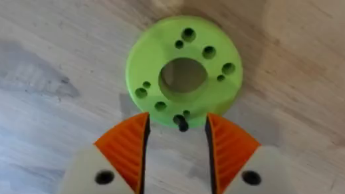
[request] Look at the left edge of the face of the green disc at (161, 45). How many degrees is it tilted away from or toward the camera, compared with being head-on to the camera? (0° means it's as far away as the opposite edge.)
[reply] 3 degrees away from the camera
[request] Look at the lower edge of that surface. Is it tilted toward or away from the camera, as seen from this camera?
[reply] away from the camera
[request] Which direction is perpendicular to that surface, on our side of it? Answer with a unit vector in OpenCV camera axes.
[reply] [-0.01, 0.47, -0.88]
